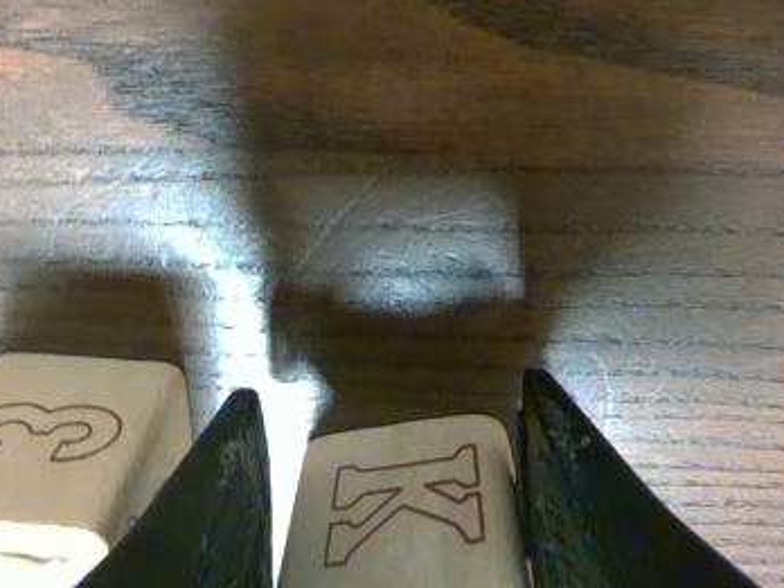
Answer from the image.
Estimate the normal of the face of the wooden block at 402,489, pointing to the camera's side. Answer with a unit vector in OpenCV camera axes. [-0.14, -0.83, -0.53]
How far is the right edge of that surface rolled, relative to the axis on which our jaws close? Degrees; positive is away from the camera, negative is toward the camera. -9
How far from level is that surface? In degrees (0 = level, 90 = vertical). 87°
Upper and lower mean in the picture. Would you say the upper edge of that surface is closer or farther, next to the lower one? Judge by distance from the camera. farther
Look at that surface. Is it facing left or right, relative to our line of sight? left
